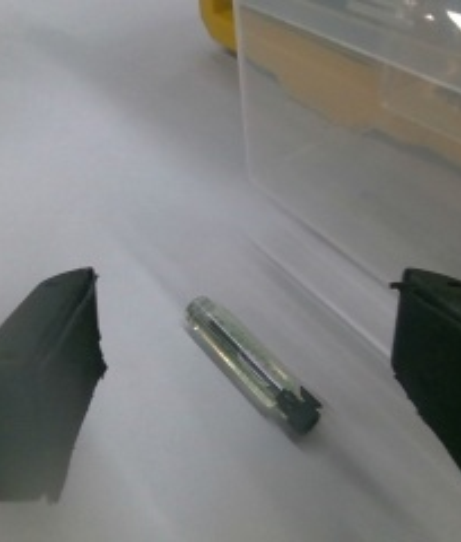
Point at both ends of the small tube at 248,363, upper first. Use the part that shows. 189,304 and 311,426
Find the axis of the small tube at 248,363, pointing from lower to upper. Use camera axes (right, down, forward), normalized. (-0.62, -0.53, 0.58)
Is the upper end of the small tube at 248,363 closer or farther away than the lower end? Farther away
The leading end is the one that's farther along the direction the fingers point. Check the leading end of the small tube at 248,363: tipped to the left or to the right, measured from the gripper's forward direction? Left
